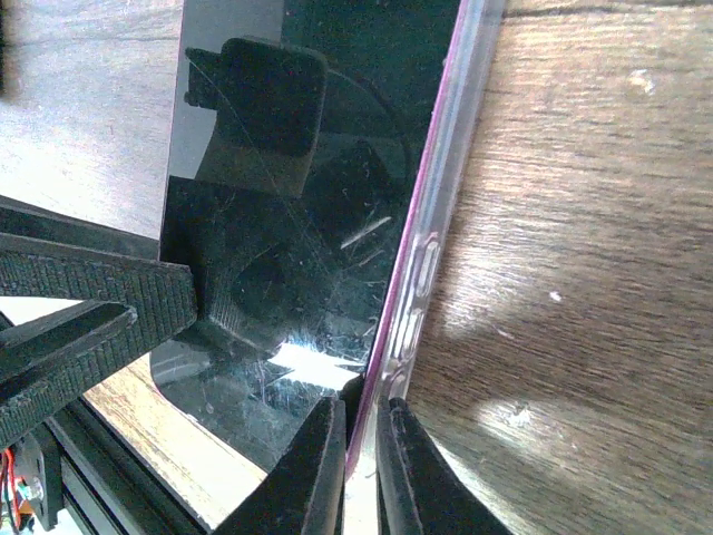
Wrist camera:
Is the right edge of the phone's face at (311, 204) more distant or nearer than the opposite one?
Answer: Nearer.
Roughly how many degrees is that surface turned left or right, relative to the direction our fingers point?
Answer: Left by 33 deg.
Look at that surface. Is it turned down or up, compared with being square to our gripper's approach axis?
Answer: Up.
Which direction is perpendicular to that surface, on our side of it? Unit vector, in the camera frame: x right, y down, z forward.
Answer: (-0.54, 0.11, -0.84)
